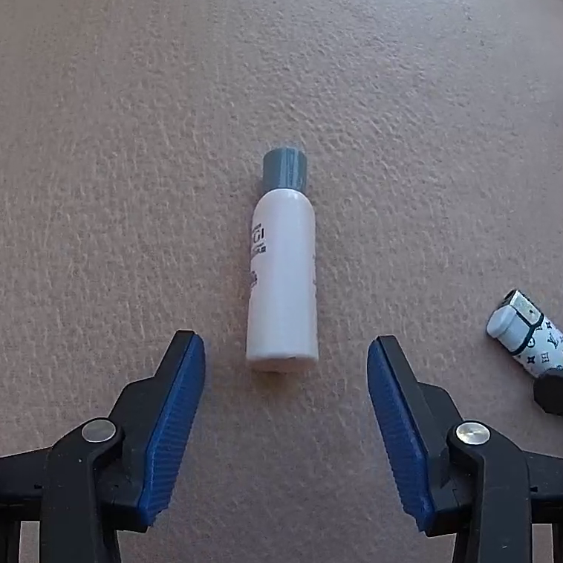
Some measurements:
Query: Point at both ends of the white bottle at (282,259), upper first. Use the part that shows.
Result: (287,146) and (278,372)
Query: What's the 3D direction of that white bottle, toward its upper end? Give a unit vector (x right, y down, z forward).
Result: (0.04, -0.91, 0.42)
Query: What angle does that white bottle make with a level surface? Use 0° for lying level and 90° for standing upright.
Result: 4 degrees.
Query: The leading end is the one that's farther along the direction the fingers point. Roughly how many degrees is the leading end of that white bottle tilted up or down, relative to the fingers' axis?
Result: 43 degrees up.
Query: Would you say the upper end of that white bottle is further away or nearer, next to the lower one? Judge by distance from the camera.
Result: Further away.
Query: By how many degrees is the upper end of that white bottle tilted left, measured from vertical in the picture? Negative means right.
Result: -2
